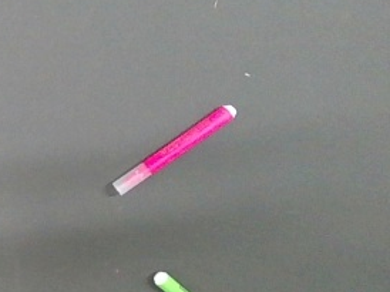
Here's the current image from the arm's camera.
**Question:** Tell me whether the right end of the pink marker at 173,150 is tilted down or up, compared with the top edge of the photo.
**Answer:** up

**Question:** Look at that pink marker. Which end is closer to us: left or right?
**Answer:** the left end

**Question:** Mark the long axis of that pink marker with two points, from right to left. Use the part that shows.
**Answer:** 234,108 and 116,190

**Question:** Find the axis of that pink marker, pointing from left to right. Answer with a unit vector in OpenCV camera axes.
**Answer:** [0.78, -0.58, 0.25]

